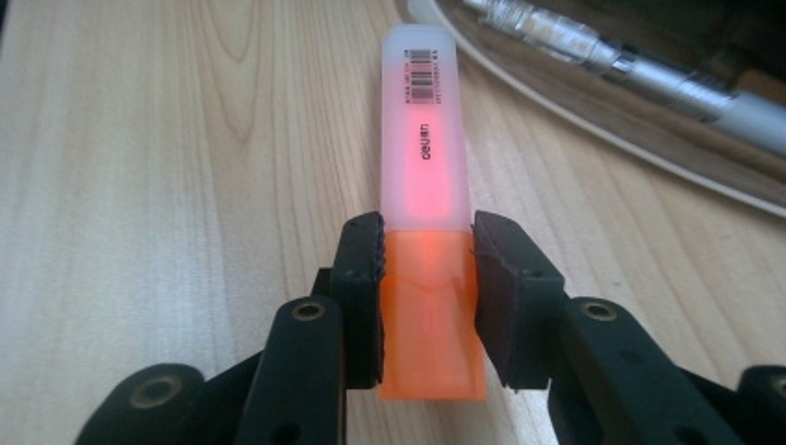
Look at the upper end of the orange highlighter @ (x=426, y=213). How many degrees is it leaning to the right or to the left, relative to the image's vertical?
3° left

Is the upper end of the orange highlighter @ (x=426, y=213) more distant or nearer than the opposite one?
more distant

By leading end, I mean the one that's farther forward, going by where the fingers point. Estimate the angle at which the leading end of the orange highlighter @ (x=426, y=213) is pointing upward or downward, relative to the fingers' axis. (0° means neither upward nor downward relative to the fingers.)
43° up

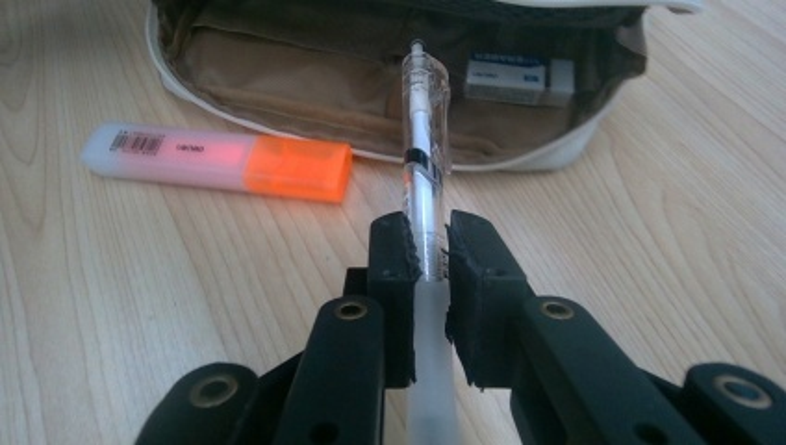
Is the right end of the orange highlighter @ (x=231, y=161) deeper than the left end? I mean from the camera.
no

